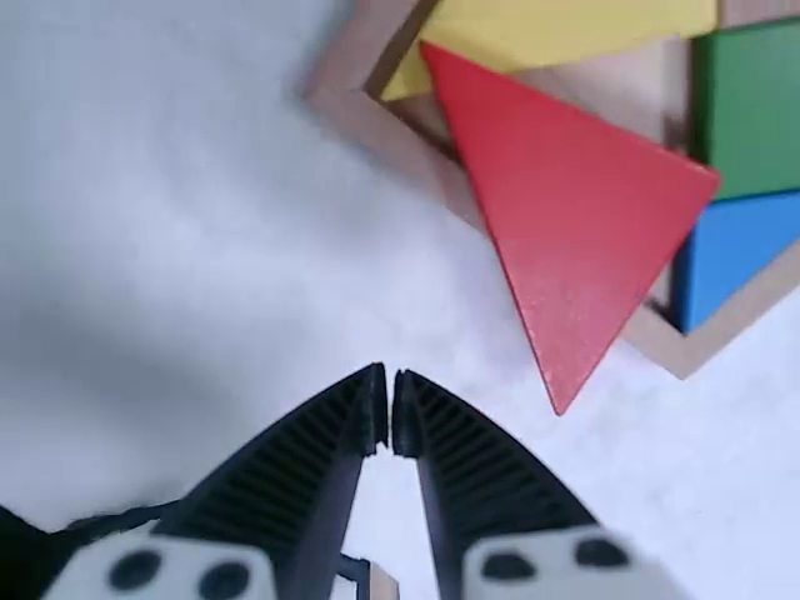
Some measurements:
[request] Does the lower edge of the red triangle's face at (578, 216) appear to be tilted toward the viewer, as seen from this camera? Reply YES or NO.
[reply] NO
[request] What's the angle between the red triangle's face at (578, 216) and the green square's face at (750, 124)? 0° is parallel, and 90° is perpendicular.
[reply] 6 deg
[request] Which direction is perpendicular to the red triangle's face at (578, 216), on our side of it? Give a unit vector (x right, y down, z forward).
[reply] [-0.12, 0.36, -0.92]
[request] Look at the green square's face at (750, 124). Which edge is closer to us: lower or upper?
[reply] upper
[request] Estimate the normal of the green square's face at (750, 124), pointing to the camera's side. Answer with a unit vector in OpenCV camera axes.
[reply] [-0.03, 0.39, -0.92]
